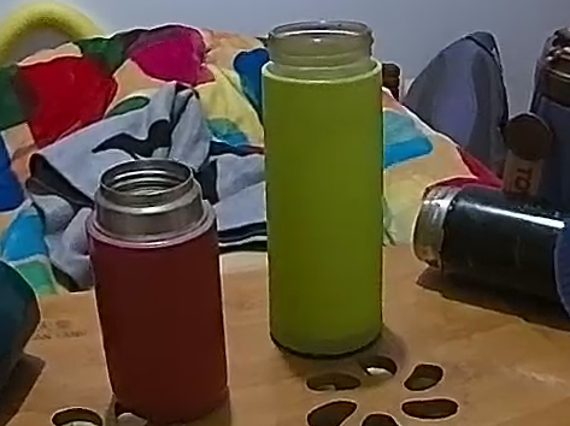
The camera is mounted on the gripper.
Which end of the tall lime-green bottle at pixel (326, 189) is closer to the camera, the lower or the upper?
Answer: The upper end.
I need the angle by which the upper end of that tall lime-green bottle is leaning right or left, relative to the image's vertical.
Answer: 0 degrees.
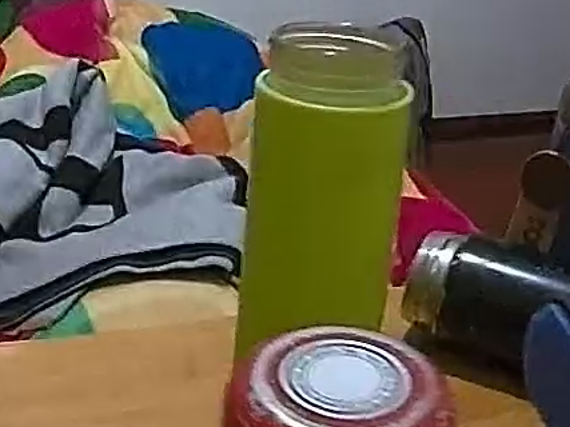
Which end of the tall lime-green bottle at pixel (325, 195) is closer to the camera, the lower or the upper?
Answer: The upper end.
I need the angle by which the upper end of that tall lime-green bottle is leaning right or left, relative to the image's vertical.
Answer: 8 degrees right.
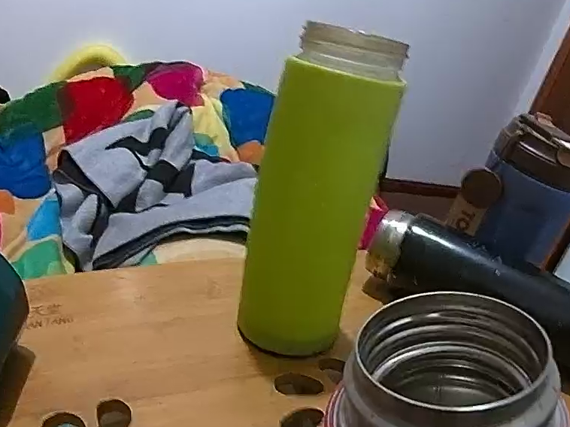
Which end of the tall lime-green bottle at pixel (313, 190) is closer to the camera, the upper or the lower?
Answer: The upper end.
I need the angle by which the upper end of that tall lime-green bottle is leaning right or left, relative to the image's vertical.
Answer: 14 degrees right.
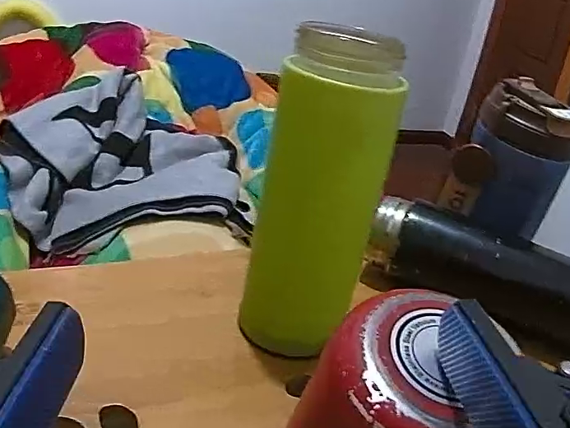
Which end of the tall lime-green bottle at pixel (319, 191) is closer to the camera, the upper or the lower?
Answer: The upper end.
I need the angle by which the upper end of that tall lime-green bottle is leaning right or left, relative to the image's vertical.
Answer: 11 degrees right.
